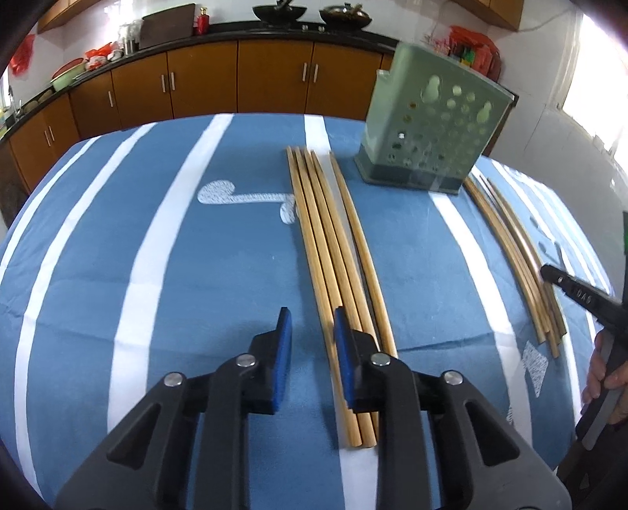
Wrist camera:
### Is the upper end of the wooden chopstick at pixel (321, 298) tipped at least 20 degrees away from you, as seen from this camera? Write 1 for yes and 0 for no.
1

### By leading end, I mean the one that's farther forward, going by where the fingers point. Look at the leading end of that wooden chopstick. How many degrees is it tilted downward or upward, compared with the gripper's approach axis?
40 degrees up

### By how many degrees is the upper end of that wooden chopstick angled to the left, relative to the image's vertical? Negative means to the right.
12

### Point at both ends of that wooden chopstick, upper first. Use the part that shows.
(289, 147) and (352, 447)

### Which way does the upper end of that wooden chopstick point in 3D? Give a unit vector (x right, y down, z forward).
(-0.17, -0.81, 0.57)

